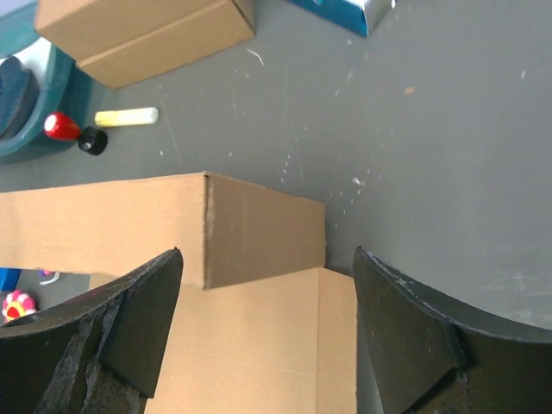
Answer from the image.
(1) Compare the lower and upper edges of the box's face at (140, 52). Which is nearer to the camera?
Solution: upper
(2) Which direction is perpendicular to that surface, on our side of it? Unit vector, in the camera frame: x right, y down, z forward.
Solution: (-0.02, 0.92, -0.38)
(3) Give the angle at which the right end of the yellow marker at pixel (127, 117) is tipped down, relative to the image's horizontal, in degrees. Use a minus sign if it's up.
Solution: -4
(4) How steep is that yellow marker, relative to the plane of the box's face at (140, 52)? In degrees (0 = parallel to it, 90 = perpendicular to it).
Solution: 10 deg
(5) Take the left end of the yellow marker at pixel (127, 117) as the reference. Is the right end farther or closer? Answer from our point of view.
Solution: closer
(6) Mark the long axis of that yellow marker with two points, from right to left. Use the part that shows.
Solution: (159, 115) and (94, 119)
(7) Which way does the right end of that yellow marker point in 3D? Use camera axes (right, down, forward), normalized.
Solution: (0.92, 0.06, -0.38)
